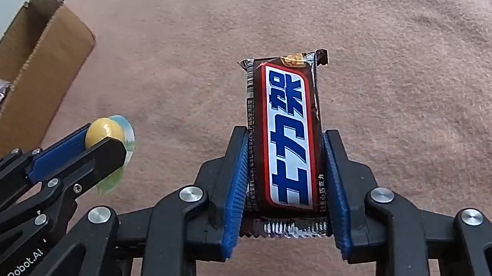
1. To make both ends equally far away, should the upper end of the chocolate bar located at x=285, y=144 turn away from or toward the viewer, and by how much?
Turn it toward the viewer by 16°
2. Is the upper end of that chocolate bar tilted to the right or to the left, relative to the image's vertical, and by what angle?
To the left by 1°
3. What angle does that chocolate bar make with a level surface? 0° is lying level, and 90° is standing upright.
5°
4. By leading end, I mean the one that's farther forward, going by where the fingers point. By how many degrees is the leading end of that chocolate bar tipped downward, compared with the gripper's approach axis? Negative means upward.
-44
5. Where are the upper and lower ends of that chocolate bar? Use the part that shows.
x=282, y=50 and x=287, y=237
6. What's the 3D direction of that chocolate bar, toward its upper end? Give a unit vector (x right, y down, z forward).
x=0.03, y=-0.96, z=0.27
